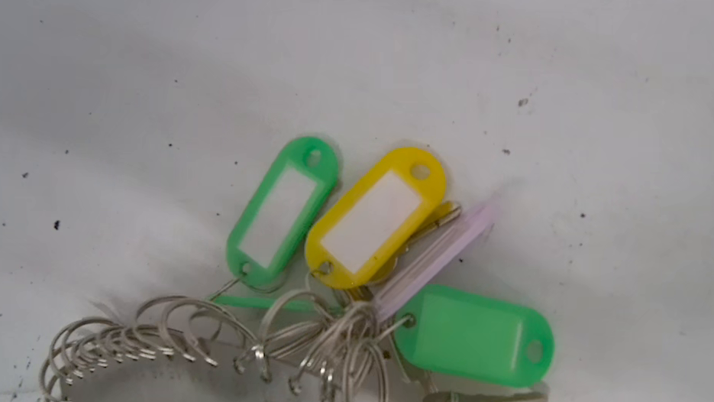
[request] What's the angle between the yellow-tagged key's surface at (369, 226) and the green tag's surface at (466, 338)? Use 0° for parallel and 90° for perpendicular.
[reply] 6°
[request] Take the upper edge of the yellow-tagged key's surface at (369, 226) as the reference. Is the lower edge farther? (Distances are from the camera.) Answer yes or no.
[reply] no
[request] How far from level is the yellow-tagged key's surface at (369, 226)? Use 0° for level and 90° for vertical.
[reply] 15°
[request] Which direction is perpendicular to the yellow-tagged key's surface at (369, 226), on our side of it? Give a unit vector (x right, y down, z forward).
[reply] (-0.21, -0.25, -0.95)
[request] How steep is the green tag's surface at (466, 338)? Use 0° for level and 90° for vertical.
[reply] 9°
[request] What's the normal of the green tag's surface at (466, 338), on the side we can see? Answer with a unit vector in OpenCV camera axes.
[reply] (-0.29, -0.18, -0.94)
